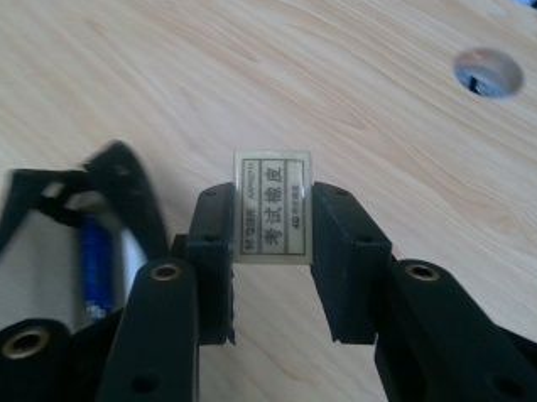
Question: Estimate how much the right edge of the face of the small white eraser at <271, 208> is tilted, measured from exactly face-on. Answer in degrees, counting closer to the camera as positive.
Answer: -5

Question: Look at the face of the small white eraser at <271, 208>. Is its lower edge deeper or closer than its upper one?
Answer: Closer

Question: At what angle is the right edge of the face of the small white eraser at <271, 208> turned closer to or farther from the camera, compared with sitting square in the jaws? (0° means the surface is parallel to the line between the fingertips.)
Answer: 0°

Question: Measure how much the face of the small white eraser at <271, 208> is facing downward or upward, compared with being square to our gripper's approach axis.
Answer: Up by 34°

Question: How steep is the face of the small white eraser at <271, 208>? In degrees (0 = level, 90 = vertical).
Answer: 9°

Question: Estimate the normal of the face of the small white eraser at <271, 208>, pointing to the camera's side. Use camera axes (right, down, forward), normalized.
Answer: x=0.08, y=-0.27, z=-0.96

